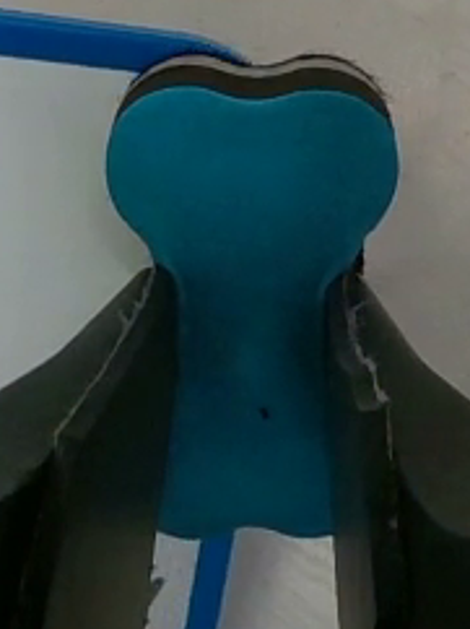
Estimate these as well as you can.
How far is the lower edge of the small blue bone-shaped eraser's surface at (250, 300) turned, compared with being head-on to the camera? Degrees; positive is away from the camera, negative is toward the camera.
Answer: 28
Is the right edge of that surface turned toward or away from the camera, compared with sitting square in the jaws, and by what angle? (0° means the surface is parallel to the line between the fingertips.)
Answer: away from the camera by 2°
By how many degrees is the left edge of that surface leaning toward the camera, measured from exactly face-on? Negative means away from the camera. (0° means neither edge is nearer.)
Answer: 0
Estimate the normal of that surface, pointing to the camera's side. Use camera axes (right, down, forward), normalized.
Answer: [-0.02, 0.48, -0.88]
